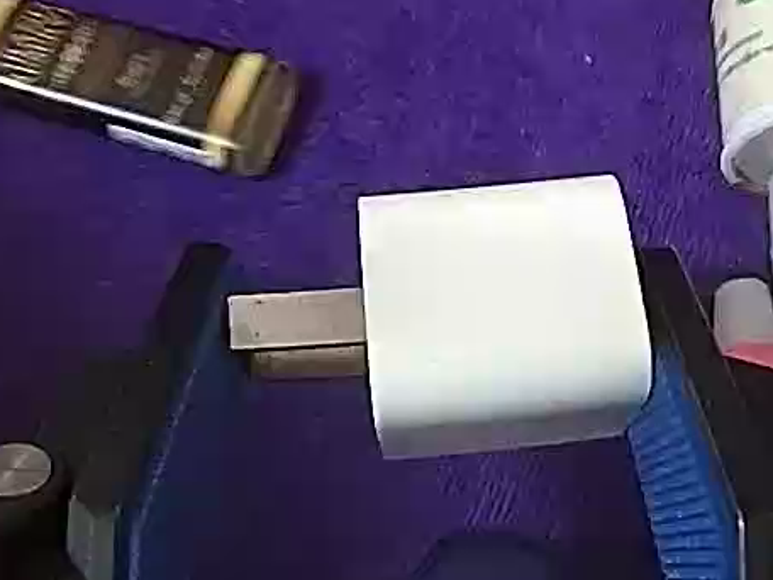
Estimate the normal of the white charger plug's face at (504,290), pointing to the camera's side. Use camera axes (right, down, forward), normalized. x=-0.08, y=-0.28, z=-0.95
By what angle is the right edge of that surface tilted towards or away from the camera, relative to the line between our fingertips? 3° towards
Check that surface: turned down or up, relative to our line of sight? Up
